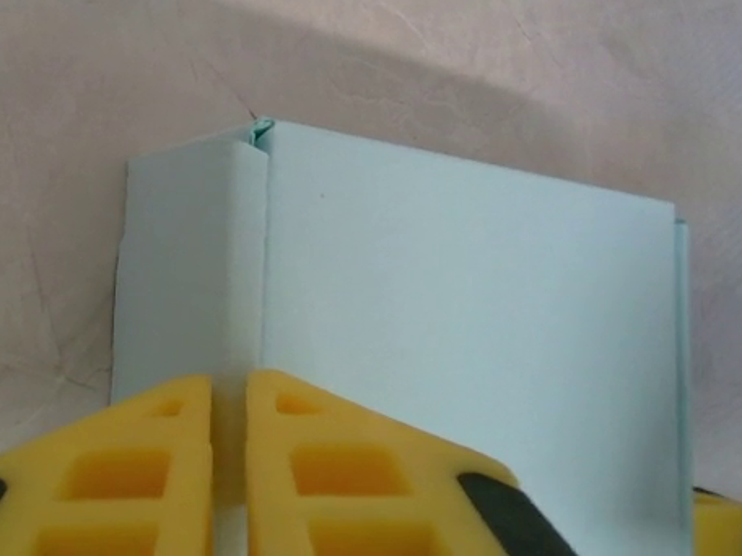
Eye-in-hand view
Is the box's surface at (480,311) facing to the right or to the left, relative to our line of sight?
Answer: right
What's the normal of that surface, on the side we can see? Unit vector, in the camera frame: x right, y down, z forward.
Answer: x=0.71, y=0.06, z=-0.70
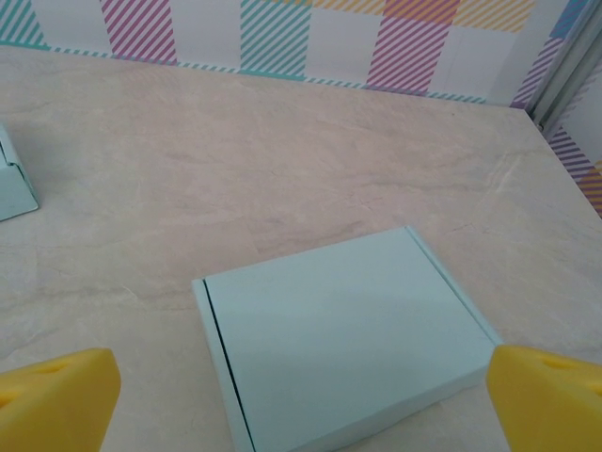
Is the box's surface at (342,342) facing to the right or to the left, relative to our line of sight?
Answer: right
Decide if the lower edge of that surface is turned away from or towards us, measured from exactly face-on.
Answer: towards
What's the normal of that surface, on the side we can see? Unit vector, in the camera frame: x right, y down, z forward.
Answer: x=0.11, y=-0.67, z=-0.74
